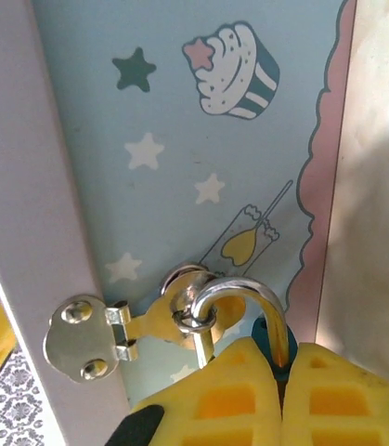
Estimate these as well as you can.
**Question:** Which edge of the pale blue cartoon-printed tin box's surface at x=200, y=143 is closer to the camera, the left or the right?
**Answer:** left

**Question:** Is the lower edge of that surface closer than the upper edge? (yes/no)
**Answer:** no

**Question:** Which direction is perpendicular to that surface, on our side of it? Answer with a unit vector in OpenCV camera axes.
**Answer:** (0.27, 0.40, -0.88)

